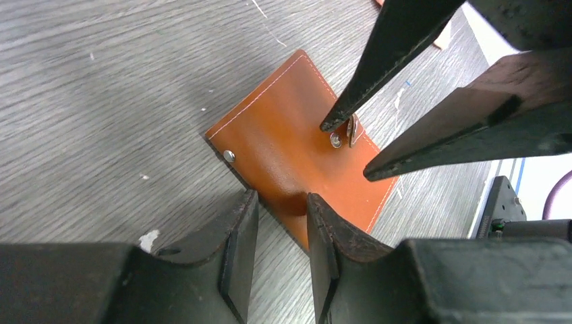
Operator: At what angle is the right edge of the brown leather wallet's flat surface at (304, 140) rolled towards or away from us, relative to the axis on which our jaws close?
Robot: Away from us by 27 degrees.
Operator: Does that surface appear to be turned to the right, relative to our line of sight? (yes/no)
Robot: Yes.
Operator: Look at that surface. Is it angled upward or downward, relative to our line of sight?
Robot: Upward.
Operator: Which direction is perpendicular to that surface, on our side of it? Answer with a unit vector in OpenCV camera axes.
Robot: (0.45, -0.13, -0.88)
